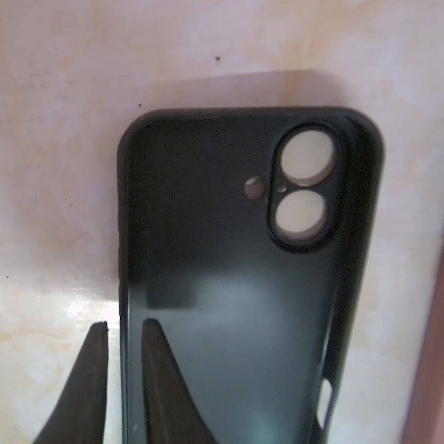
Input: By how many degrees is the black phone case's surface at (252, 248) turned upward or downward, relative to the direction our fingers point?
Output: up by 14 degrees
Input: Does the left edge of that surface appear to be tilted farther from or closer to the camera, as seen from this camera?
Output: closer
